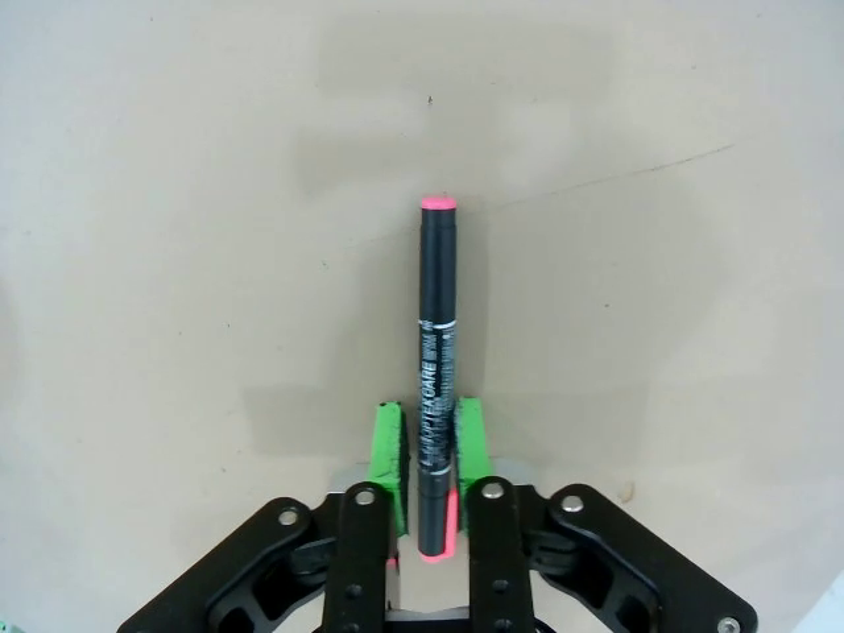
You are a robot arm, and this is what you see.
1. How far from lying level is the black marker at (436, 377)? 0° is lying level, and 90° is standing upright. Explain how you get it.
Ends: lower (431, 556); upper (439, 198)
Axis, upper to lower (right, down, forward): x=-0.01, y=0.96, z=0.29
Up: x=-0.01, y=0.39, z=-0.92
Result: 6°
